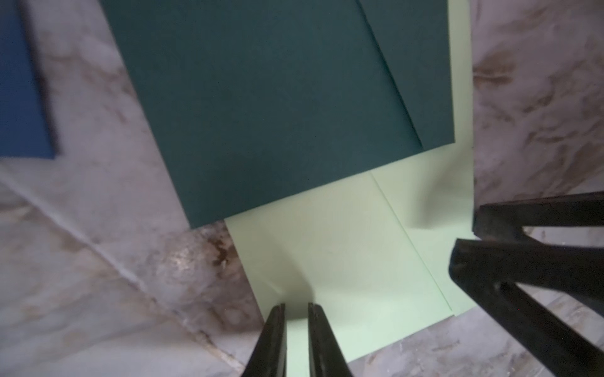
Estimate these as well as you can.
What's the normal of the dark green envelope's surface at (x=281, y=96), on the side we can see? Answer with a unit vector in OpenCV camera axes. [0.20, 0.21, -0.96]
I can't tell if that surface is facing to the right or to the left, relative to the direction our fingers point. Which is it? right
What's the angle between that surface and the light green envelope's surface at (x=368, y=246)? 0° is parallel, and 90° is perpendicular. 1°
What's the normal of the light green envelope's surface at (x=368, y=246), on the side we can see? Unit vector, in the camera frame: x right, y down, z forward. [0.19, 0.21, -0.96]
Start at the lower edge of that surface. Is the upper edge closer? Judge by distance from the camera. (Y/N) Y
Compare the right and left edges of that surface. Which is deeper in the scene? right
